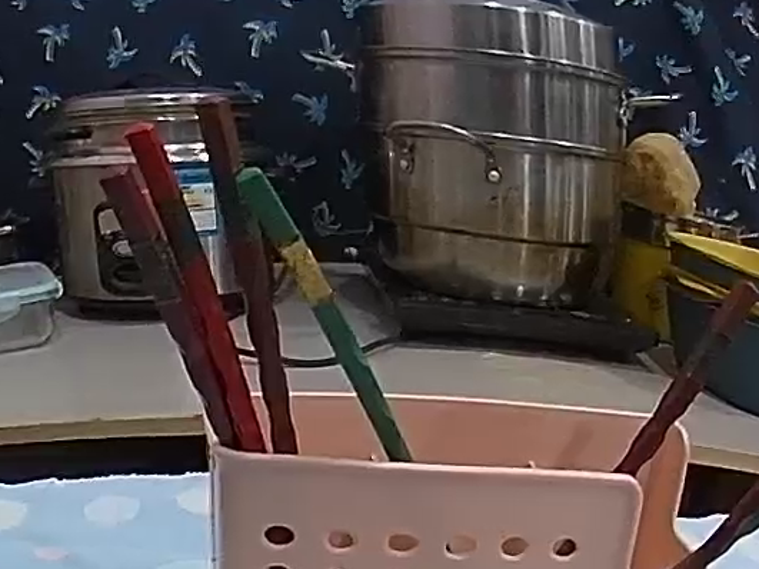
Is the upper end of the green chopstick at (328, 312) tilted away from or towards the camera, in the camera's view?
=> towards
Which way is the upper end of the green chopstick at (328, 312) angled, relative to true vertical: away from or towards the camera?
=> towards
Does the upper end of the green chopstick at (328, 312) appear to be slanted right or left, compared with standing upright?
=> left
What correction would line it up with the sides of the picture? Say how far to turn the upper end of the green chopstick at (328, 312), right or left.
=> turn it right by 29 degrees
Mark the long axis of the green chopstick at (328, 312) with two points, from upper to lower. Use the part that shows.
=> (243, 168) and (403, 463)
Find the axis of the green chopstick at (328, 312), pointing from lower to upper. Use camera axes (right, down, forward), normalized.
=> (-0.39, -0.85, -0.35)
